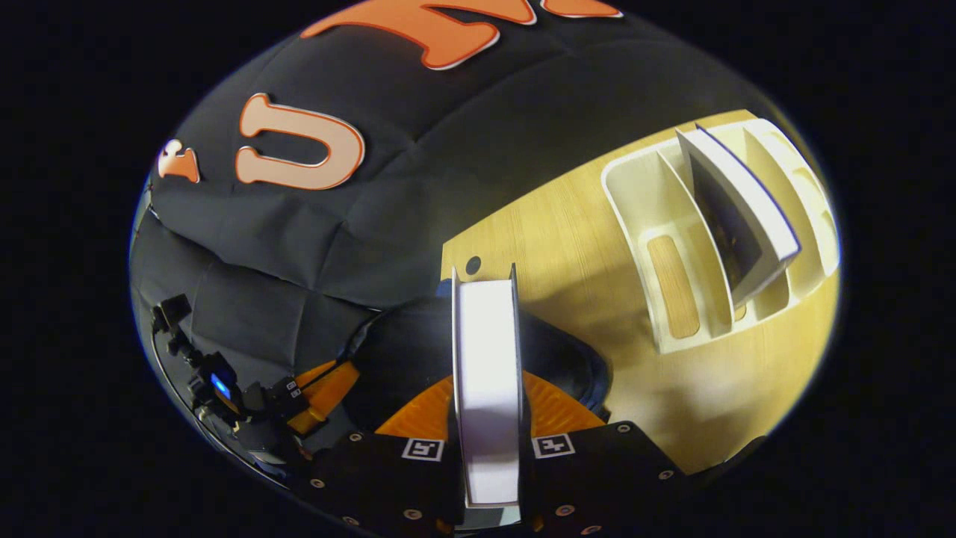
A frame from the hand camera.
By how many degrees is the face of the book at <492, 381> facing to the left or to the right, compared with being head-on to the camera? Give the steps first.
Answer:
Normal (right, down, forward): (-0.09, -0.45, -0.89)
Result: 2° to the left
